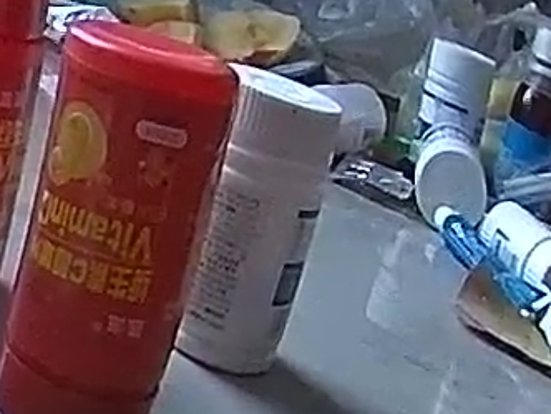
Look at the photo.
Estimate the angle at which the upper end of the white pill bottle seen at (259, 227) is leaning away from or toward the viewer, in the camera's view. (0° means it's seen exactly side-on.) 13° toward the viewer.
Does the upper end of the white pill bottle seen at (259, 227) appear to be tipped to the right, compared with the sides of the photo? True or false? True.
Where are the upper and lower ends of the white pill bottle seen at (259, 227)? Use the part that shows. (294, 78) and (216, 374)
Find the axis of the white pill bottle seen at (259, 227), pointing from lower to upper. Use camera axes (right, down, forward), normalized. [0.30, -0.93, -0.21]
